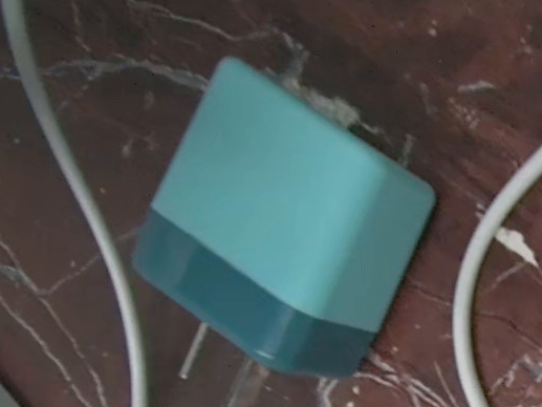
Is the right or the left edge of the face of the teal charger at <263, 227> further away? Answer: the left edge
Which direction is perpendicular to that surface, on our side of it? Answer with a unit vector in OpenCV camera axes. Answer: x=-0.63, y=-0.25, z=-0.74
